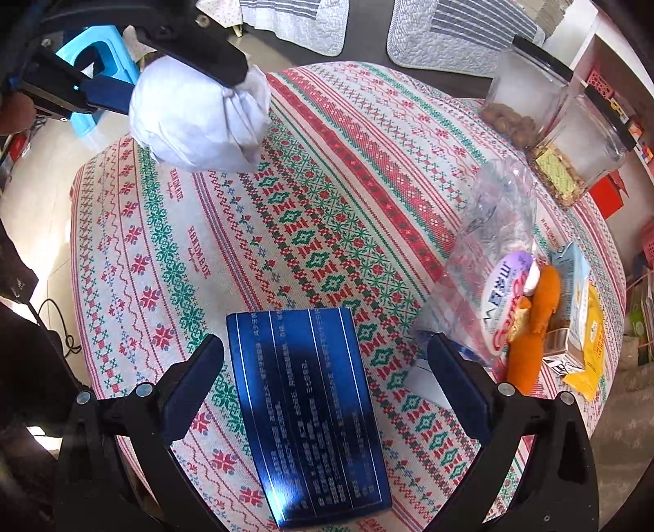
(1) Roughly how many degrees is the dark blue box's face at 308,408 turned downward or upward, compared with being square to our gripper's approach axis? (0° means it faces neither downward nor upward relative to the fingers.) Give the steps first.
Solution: Normal (right, down, forward): (0.10, -0.37, -0.92)
Fingers: (0.00, -0.25, 0.97)
Result: 36° up
